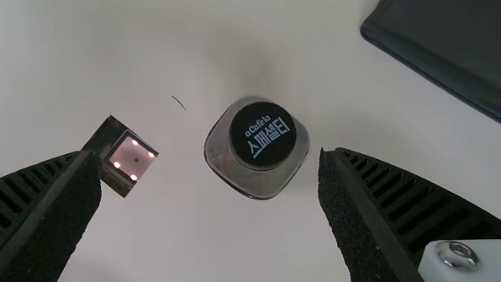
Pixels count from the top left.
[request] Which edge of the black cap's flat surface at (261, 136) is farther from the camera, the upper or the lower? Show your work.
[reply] Normal (right, down, forward): (0.05, -0.15, -0.99)
Result: the upper edge
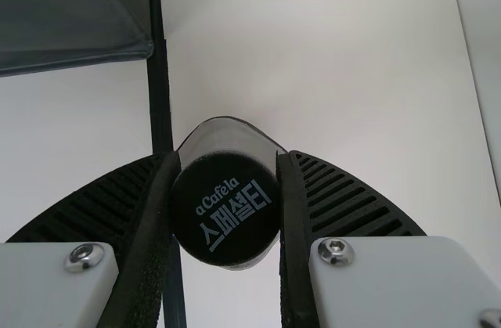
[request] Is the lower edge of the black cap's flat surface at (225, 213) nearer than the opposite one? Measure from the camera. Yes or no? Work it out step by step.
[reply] Normal (right, down, forward): (-0.02, 0.12, -0.99)
Result: no
